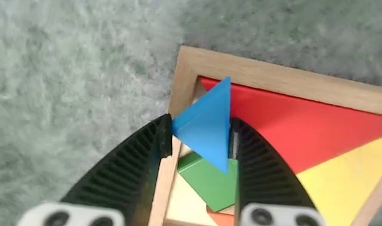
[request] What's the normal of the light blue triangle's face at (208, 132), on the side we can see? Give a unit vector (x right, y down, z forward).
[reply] [-0.21, 0.53, -0.82]
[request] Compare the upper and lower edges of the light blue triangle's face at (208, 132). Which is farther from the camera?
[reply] lower
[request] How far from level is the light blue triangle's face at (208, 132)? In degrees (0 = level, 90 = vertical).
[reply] 9°
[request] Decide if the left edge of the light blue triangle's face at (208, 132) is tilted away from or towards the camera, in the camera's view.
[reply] away
